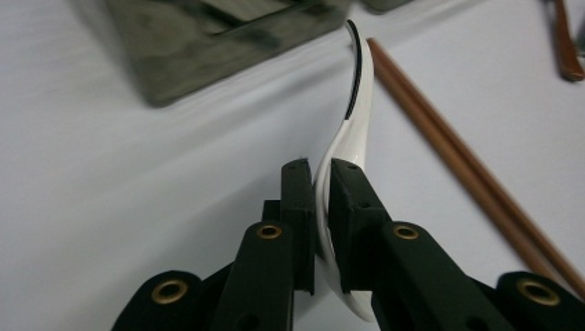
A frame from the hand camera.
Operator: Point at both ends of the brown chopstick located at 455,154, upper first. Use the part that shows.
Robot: 363,44 and 579,298
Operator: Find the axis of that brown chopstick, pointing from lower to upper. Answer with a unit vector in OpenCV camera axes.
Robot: (-0.48, -0.81, 0.34)
